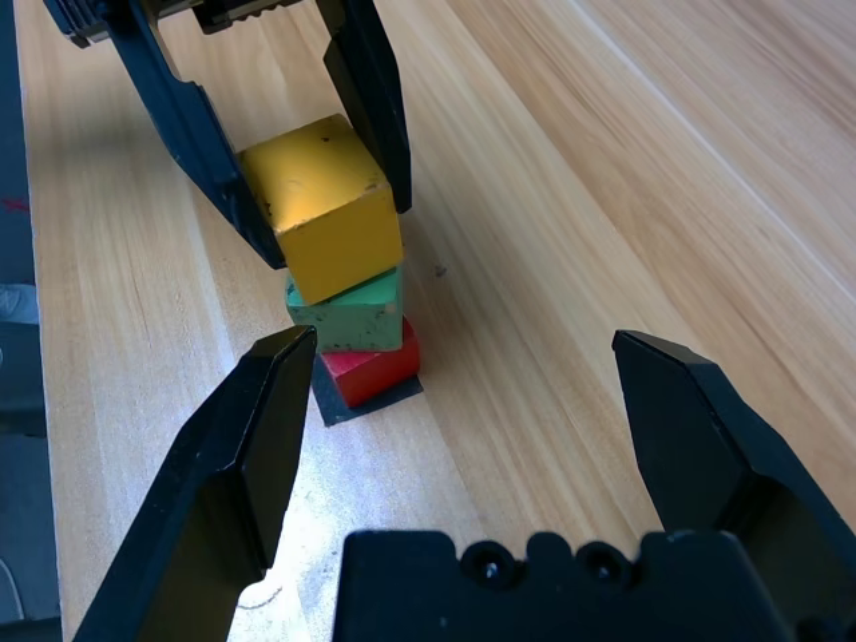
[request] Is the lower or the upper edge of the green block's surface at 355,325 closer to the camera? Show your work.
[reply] Normal (right, down, forward): [0.06, 0.84, -0.55]
Result: Upper
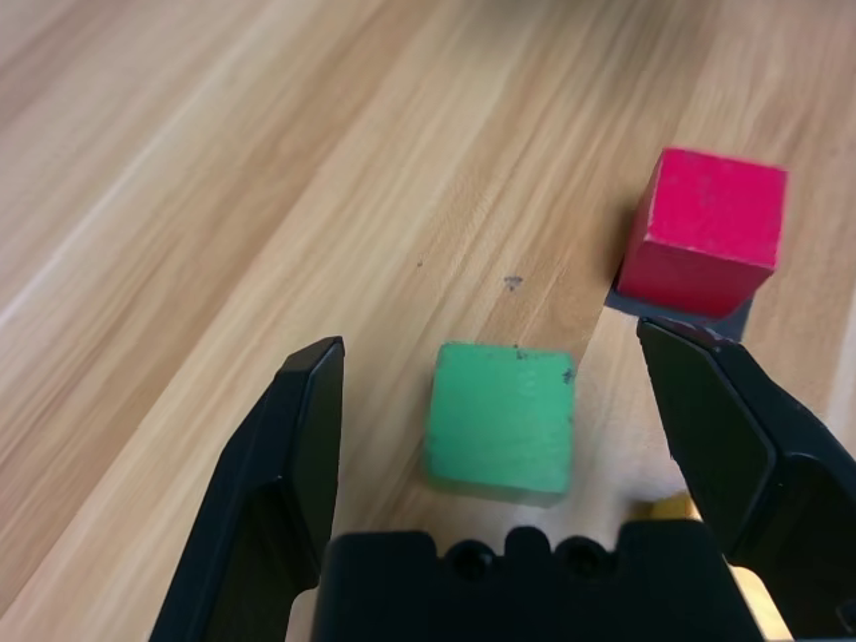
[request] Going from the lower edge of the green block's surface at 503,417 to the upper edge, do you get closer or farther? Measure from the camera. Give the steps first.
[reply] Normal (right, down, forward): [-0.13, -0.32, -0.94]
Result: Farther
